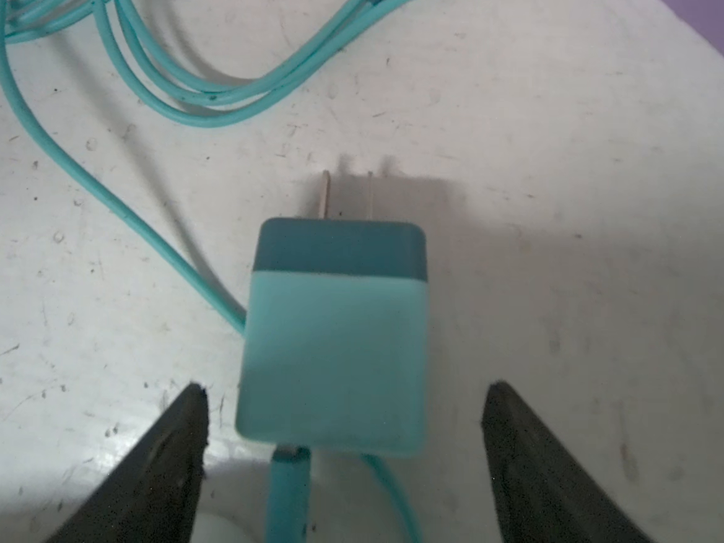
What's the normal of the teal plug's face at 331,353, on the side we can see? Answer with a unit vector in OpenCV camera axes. x=-0.08, y=-0.05, z=-1.00
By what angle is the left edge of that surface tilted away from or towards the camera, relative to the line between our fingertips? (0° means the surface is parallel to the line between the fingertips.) 7° away from the camera
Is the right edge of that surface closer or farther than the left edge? closer
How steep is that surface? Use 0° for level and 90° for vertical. 6°
